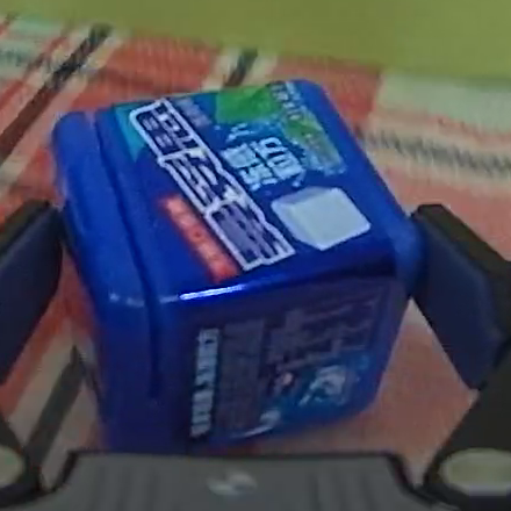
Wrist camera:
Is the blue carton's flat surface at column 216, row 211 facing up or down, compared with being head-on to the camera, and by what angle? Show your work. Normal (right, down, forward): [0.04, -0.63, -0.78]
Result: Up by 42°.
